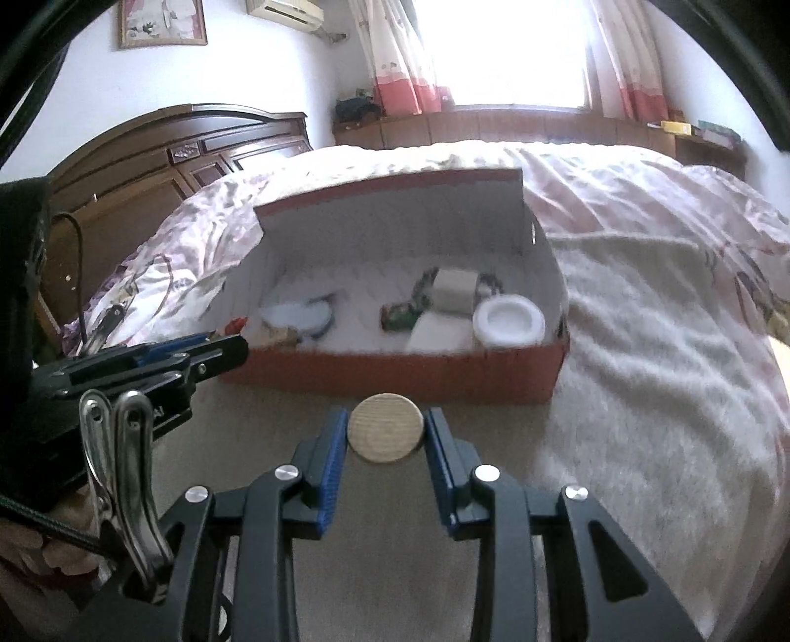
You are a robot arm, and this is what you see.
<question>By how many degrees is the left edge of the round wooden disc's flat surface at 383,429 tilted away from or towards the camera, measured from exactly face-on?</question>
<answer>7 deg away</answer>
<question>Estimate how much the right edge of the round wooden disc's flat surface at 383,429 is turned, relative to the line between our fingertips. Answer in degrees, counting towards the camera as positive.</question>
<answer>7</answer>
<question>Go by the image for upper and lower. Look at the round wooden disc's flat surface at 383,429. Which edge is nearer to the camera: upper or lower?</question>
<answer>lower</answer>
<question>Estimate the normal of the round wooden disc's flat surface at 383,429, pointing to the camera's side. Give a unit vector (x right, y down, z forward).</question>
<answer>(-0.09, -0.62, -0.78)</answer>
